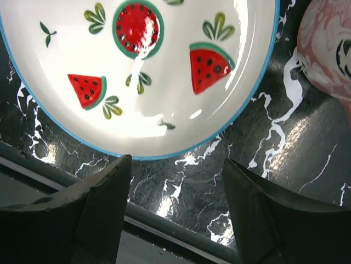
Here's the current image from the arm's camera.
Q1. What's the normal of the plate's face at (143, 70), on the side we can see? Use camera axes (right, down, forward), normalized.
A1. (-0.18, 0.32, -0.93)

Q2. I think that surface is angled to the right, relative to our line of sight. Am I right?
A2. No.

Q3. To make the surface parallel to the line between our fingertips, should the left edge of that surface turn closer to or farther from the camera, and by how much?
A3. Turn it 10° closer to the camera.

